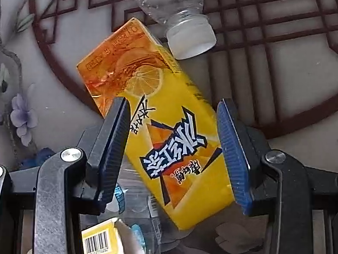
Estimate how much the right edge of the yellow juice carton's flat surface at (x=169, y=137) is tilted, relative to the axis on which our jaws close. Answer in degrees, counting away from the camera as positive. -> -17
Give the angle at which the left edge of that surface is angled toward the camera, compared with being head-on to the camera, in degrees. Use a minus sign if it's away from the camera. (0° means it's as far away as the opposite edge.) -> -17
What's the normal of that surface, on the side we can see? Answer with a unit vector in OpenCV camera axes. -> [-0.29, -0.02, -0.96]
